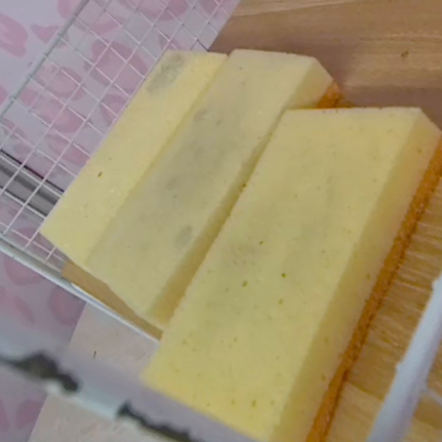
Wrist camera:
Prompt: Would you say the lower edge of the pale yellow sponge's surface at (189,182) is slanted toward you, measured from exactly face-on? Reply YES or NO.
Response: YES

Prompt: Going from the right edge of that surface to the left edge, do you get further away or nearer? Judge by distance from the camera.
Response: Further away

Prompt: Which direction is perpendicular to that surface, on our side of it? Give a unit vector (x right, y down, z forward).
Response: [-0.69, -0.51, -0.51]

